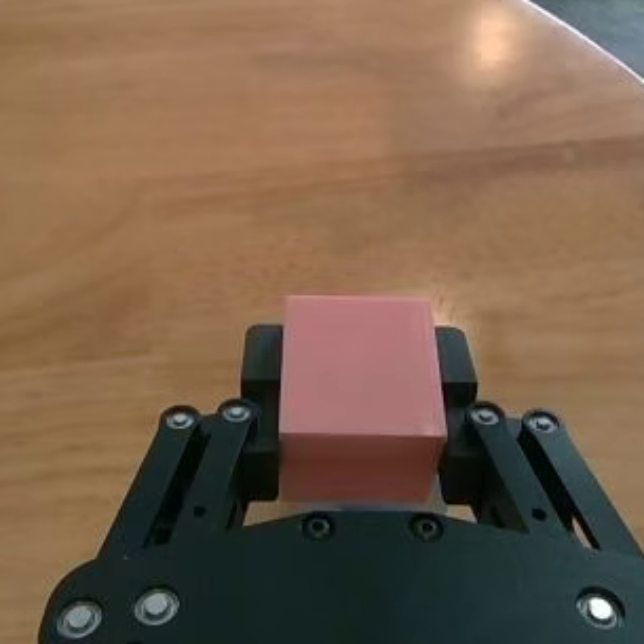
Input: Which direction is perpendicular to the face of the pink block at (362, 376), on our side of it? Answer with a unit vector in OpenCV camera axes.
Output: x=0.01, y=-0.69, z=-0.73
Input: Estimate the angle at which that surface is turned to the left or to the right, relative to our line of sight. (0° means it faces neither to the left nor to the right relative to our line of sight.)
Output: 3° to the right
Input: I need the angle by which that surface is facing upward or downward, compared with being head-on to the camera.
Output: 40° upward
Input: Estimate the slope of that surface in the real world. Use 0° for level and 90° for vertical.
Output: 11°
